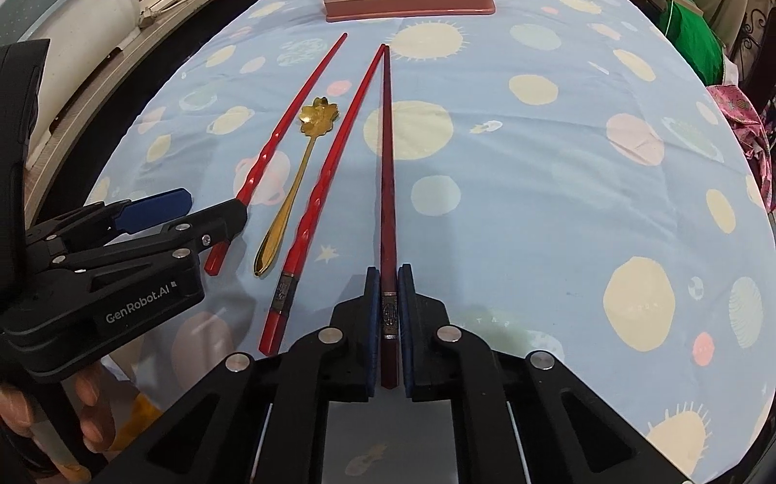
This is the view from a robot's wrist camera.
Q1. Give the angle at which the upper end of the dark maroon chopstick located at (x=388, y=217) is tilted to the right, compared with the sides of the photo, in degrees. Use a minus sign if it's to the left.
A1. -1

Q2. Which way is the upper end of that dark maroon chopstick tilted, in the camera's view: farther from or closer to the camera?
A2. Farther

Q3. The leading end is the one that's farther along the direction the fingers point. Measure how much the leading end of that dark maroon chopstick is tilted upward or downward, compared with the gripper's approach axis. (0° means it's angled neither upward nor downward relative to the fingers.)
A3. 42 degrees up

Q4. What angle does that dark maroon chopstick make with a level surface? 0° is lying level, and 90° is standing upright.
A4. 1 degree

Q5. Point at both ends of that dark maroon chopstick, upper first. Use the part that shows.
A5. (x=386, y=46) and (x=390, y=388)

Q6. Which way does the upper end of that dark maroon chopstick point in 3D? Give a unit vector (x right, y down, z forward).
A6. (-0.01, -0.90, 0.43)

